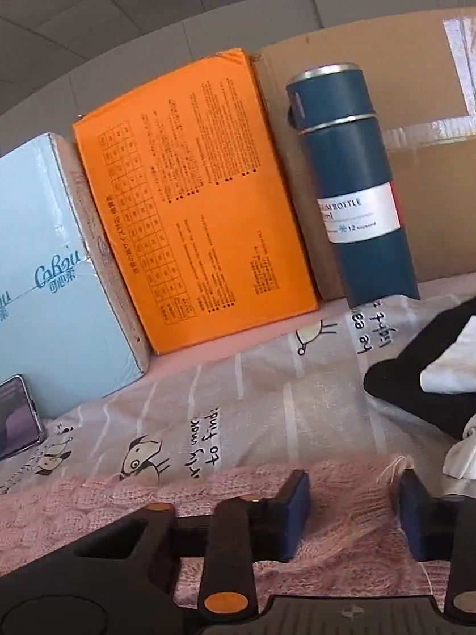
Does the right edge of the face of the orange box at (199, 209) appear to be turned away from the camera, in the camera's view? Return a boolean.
false
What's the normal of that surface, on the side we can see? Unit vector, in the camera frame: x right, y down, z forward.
(-0.20, 0.36, -0.91)
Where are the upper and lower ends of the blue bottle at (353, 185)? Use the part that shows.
(319, 67) and (384, 305)
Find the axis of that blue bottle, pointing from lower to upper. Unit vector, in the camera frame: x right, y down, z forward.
(-0.36, -0.88, -0.30)
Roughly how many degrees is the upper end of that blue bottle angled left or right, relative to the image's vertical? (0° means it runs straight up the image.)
15 degrees left
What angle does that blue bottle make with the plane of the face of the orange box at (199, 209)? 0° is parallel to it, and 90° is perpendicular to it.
2 degrees
